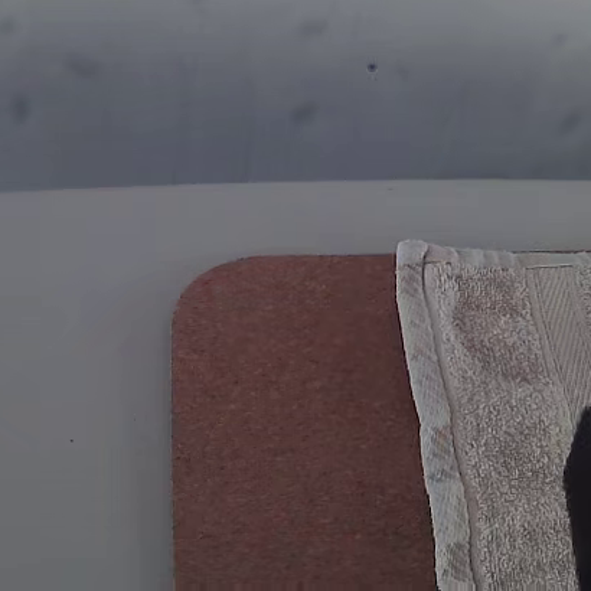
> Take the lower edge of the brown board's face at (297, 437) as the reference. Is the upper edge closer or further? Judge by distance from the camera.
Further
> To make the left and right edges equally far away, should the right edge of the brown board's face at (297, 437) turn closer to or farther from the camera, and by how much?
Turn it closer to the camera by 5°
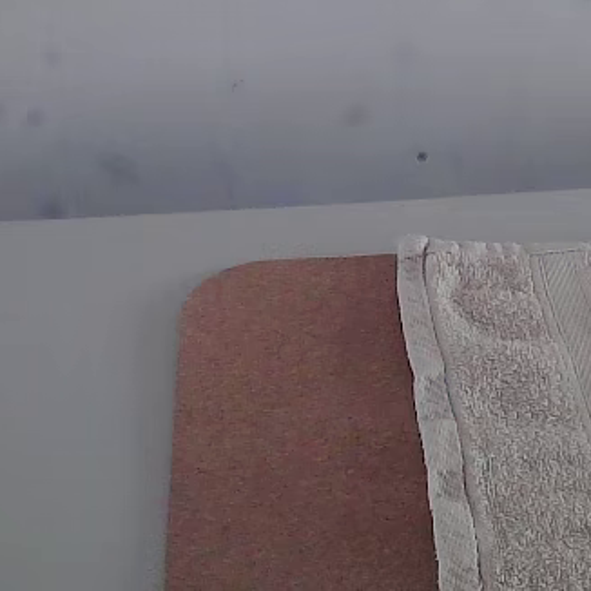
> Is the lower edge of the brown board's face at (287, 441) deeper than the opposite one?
No
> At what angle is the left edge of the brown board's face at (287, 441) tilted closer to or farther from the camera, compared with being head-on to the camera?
Farther by 3°
